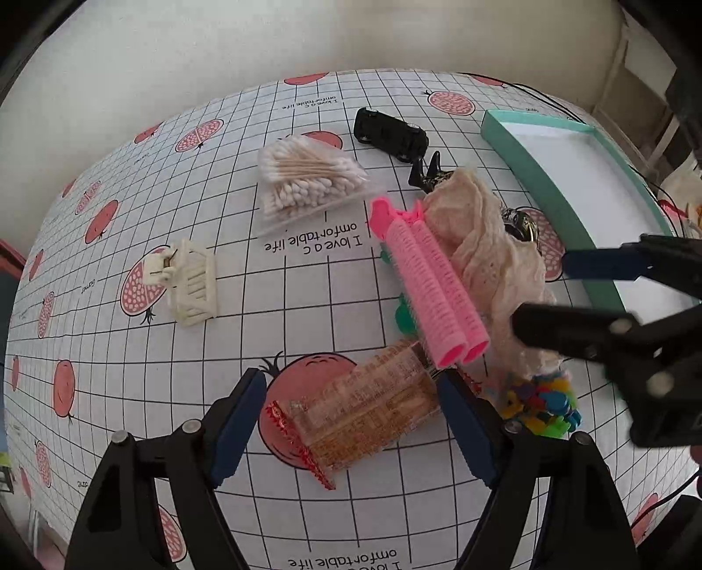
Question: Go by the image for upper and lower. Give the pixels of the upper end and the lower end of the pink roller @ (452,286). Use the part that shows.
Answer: (413,221) and (486,354)

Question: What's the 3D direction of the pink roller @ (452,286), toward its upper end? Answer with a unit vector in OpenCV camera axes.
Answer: (-0.21, -0.74, 0.64)

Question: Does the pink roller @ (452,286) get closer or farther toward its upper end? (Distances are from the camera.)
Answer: farther

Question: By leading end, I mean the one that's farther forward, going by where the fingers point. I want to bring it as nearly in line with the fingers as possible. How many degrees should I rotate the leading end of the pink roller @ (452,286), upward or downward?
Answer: turn it down by 37°

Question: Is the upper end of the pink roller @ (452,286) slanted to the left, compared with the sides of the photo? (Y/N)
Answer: Y

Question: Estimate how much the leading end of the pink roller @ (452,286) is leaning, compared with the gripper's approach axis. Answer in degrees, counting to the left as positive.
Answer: 15

